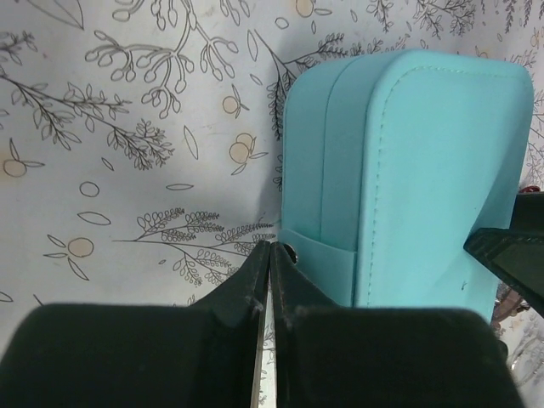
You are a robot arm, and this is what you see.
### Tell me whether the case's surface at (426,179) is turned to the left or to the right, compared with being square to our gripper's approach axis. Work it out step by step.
Normal (right, down, forward): [0.50, 0.22, -0.84]
Fingers: [0.00, -0.76, 0.65]
Result: To the right

